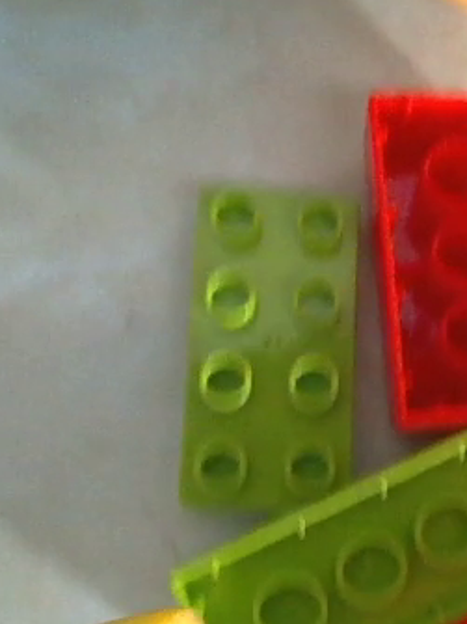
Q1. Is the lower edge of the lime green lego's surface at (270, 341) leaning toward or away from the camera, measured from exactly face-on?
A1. toward

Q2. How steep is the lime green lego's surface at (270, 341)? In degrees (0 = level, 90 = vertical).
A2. 2 degrees

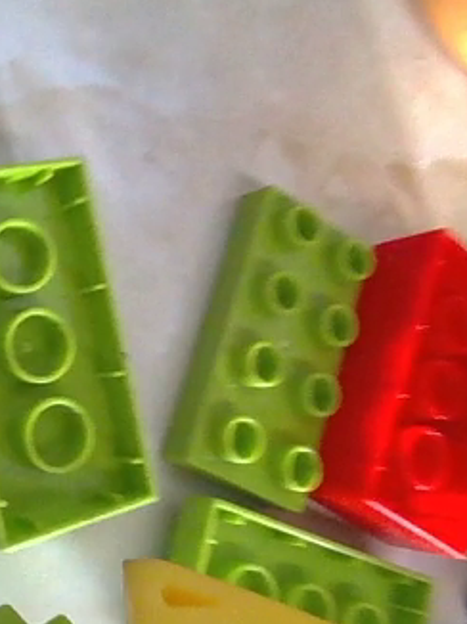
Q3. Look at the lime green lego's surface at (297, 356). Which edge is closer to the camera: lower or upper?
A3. lower

